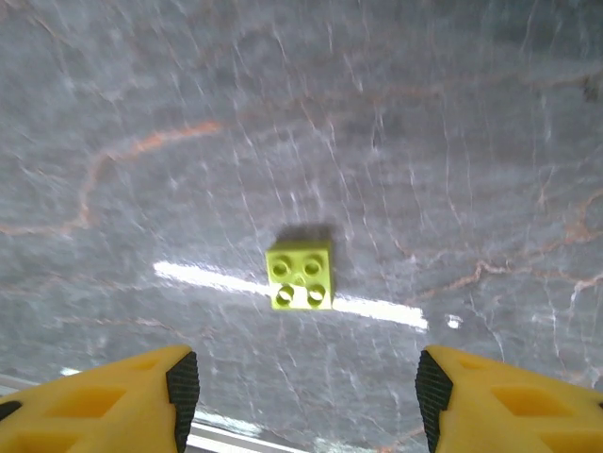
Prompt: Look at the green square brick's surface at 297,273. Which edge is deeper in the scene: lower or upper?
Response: lower

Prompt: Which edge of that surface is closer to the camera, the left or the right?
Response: right

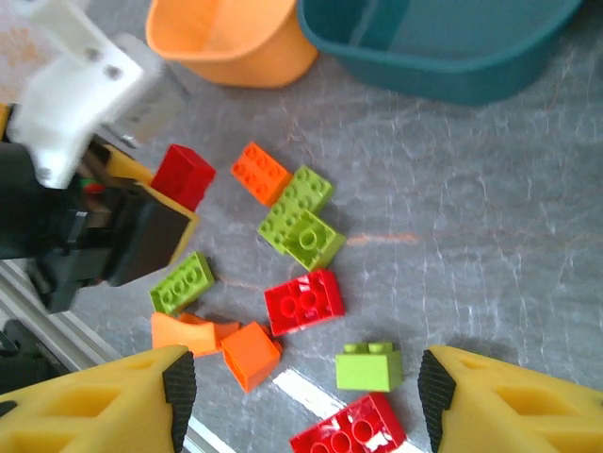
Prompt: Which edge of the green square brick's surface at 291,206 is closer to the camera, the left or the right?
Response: right

